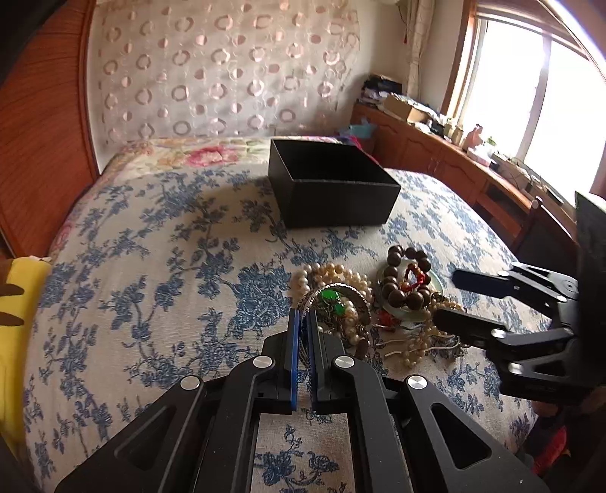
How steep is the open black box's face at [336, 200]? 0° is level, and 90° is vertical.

90 degrees

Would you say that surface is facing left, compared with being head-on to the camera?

no

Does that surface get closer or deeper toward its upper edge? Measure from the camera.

closer

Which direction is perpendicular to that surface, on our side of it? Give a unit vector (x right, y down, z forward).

[0.26, 0.69, -0.67]

